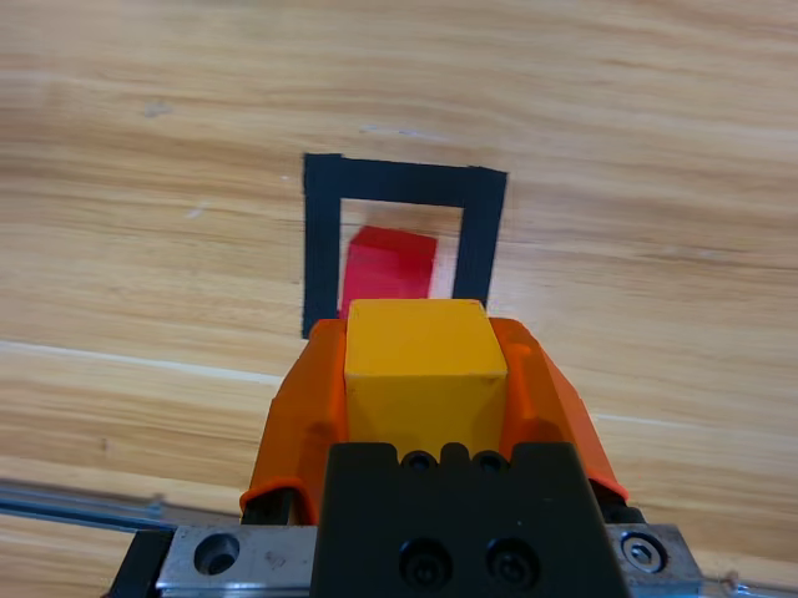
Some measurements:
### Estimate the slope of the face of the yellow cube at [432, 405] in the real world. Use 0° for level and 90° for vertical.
7 degrees

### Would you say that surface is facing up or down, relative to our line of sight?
Down

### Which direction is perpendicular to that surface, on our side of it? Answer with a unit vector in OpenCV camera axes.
(0.02, 0.39, -0.92)

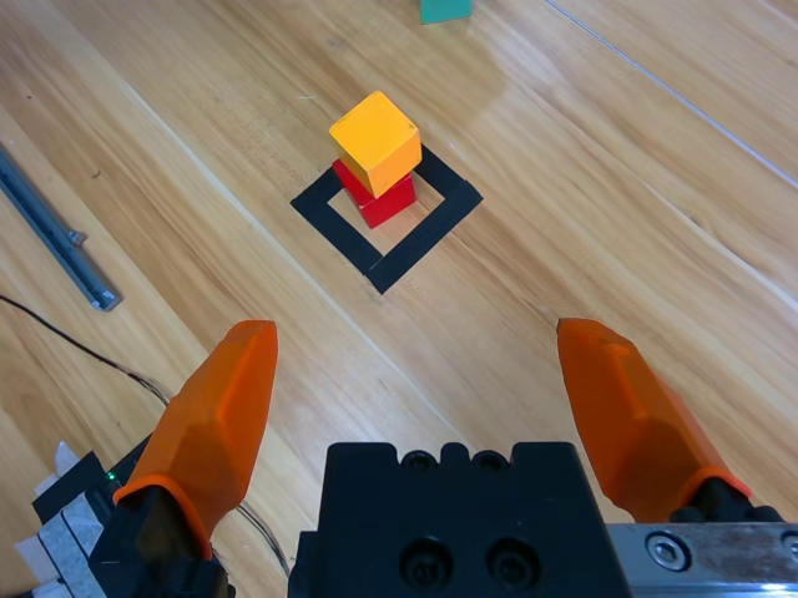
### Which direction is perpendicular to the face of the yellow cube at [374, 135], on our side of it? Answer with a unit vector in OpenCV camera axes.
(-0.10, -0.22, -0.97)

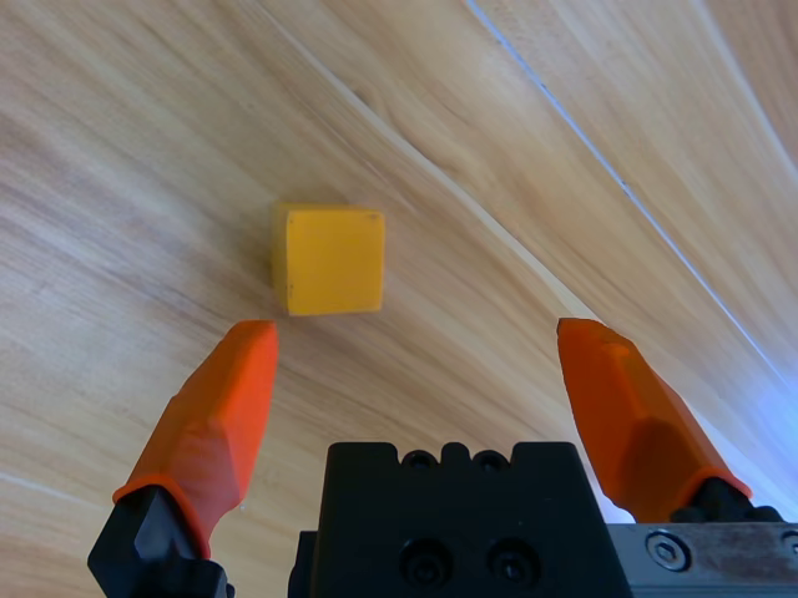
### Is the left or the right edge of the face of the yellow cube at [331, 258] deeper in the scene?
Right

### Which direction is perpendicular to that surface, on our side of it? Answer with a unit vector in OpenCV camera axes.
(0.35, 0.23, -0.91)

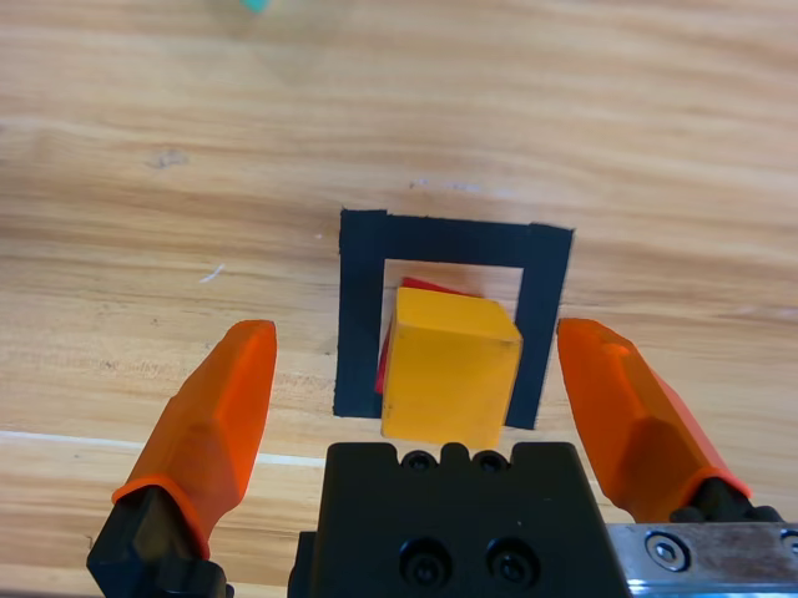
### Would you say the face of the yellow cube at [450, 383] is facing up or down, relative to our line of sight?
Down

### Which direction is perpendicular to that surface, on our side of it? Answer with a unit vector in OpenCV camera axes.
(-0.04, 0.29, -0.96)

